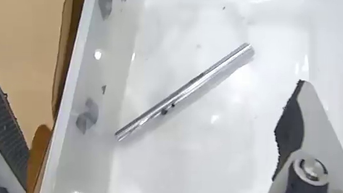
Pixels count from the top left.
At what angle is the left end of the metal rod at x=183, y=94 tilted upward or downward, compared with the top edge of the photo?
34° downward.
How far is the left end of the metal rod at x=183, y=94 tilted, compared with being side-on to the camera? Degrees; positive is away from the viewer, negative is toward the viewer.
-5
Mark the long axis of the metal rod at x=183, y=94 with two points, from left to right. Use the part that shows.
x=116, y=139 and x=253, y=48
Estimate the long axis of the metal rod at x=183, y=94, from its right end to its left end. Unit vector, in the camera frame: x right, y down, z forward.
(-0.83, 0.56, -0.04)
